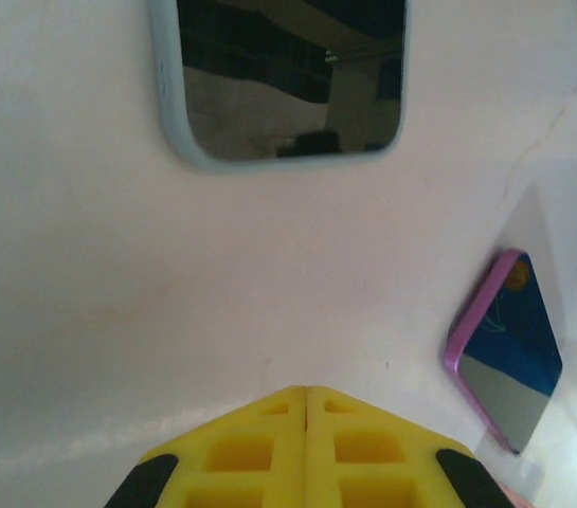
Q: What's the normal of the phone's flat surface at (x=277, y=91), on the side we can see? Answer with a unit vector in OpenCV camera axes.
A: [0.61, 0.21, -0.77]
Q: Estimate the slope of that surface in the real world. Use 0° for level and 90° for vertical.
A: 1 deg
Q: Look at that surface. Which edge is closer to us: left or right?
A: left
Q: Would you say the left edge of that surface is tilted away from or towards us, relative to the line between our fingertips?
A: towards
